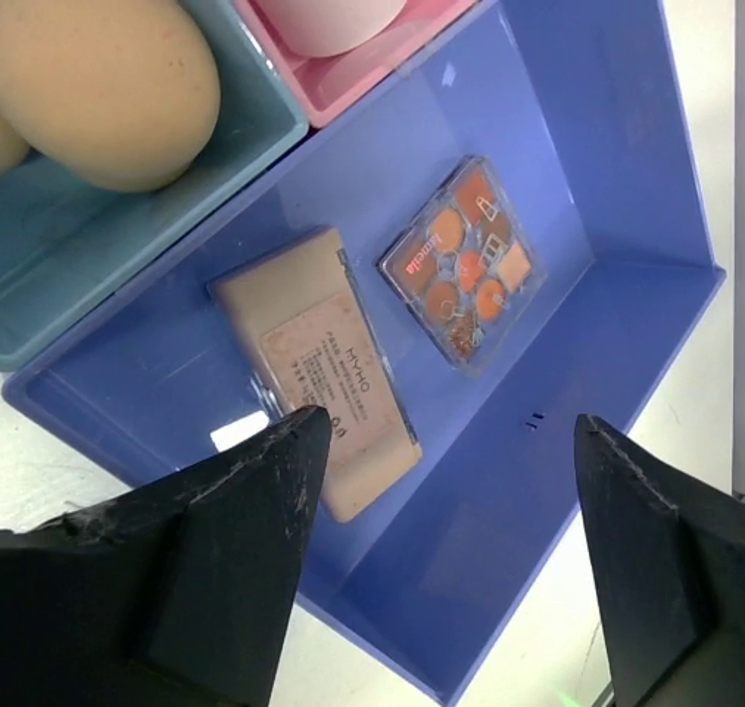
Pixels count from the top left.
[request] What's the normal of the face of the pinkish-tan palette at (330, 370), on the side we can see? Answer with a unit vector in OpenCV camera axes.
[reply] (0.57, 0.19, -0.80)
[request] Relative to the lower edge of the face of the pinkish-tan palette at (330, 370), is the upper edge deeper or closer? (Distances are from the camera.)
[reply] Closer.
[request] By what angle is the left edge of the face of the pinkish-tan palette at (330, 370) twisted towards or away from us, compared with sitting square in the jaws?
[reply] 45° towards us.
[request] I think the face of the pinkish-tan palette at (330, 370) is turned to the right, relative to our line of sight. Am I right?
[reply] Yes.
